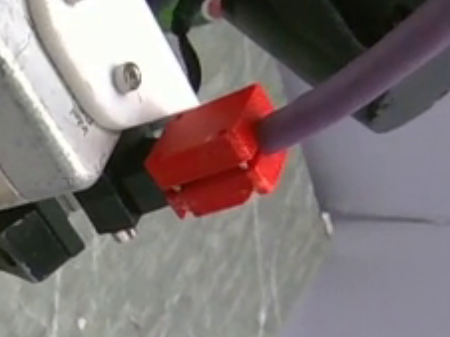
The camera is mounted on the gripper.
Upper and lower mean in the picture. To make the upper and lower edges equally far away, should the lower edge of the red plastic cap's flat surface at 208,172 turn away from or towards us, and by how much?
Turn it 33° towards us
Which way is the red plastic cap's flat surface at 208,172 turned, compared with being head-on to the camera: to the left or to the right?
To the left
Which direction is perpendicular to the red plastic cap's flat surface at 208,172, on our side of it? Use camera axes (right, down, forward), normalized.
(-0.20, 0.53, -0.82)
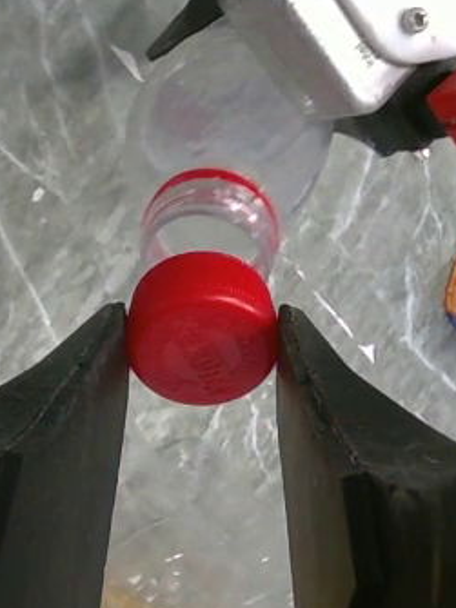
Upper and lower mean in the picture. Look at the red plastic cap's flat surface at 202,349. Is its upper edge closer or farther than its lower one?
Closer
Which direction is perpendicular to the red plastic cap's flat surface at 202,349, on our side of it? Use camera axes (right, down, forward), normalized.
(0.09, 0.61, -0.78)
